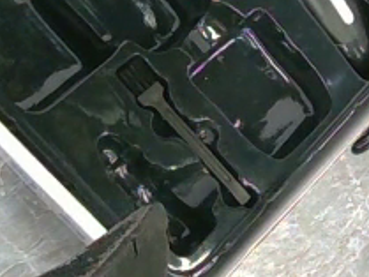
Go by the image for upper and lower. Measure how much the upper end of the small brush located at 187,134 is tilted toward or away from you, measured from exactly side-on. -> toward me by 4°
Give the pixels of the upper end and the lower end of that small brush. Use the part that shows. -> 125,64 and 248,203
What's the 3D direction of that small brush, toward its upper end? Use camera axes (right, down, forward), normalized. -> x=-0.66, y=-0.75, z=-0.08
